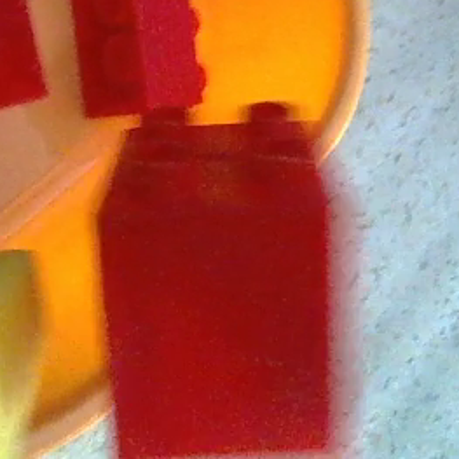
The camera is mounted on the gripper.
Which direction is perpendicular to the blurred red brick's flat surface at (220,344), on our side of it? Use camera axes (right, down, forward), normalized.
x=-0.02, y=0.31, z=-0.95
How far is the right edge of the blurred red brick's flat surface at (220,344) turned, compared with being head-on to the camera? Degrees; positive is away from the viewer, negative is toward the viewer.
-2
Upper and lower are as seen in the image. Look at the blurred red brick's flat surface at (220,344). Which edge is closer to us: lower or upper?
upper
